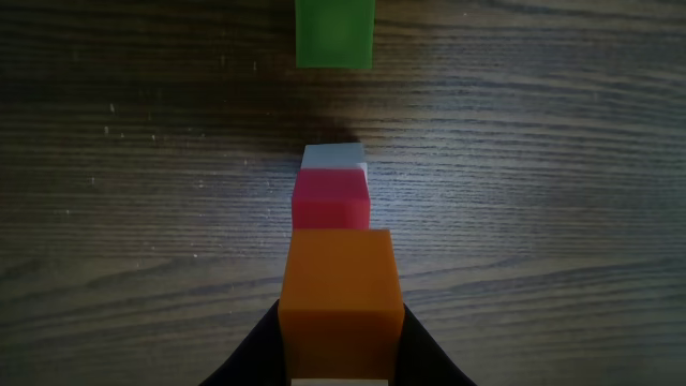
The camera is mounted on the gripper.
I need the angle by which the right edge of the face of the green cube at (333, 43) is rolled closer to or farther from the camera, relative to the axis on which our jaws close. 5° farther
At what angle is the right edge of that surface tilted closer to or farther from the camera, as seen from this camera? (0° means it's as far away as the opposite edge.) 1° farther
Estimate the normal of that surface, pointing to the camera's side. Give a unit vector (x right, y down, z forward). [0.05, 0.41, -0.91]
